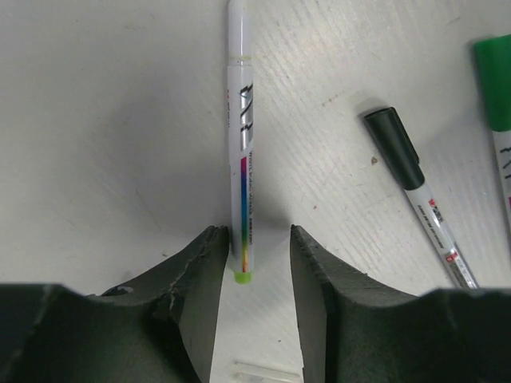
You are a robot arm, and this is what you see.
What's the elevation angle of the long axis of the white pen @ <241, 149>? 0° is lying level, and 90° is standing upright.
3°
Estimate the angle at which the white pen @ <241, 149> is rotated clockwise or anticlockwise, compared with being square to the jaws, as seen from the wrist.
0°
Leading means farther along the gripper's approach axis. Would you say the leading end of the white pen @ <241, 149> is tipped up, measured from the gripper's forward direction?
yes
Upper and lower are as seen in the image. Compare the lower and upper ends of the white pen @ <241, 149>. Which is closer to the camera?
upper
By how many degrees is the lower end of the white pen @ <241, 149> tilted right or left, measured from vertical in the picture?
right by 1°
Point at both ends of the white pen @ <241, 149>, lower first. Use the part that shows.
<243, 282> and <239, 0>
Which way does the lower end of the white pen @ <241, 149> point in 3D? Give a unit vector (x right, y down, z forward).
x=0.00, y=0.95, z=0.31
